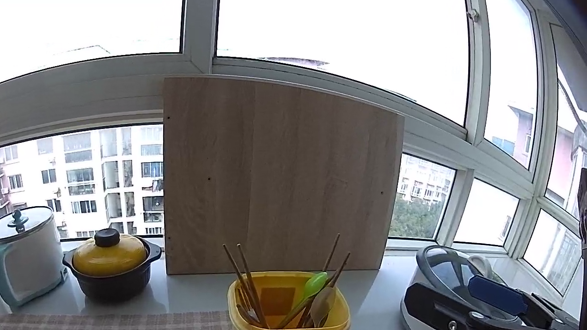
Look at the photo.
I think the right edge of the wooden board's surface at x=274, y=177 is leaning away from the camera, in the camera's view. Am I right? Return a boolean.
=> True
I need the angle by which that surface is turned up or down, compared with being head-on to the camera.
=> 8° down.
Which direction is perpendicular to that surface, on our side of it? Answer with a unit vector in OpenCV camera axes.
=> (0.37, 0.10, -0.93)
